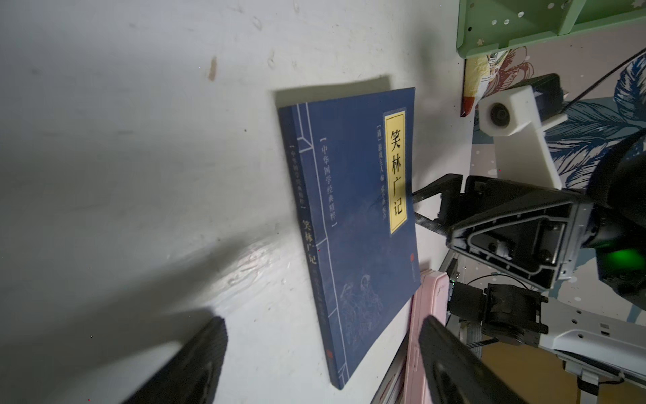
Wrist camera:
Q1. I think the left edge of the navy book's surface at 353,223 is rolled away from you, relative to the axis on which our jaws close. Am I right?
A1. nope

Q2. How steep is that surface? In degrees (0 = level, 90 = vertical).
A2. 4°

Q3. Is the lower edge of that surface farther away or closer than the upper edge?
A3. farther away

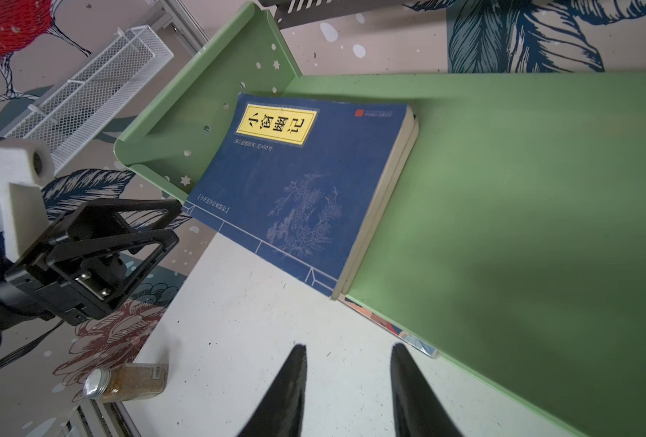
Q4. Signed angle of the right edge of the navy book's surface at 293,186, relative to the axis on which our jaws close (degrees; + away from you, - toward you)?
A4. -25

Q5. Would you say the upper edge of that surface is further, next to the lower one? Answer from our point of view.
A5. yep

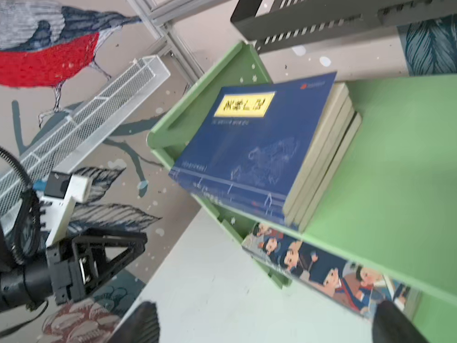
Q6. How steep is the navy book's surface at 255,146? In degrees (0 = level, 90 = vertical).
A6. 10°

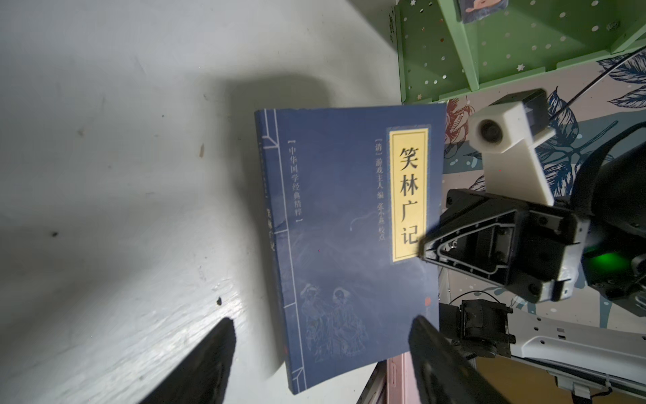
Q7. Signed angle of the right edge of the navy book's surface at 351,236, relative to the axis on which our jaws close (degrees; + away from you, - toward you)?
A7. 19

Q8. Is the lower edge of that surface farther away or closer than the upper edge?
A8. farther away

